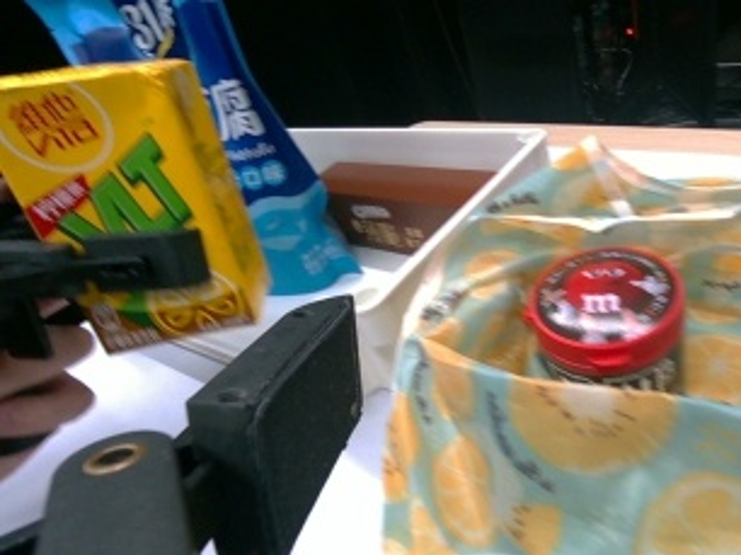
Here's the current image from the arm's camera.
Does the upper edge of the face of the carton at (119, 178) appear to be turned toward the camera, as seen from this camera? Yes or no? yes
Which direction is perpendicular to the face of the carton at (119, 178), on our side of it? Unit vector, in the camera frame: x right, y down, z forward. (-0.04, 0.35, -0.94)
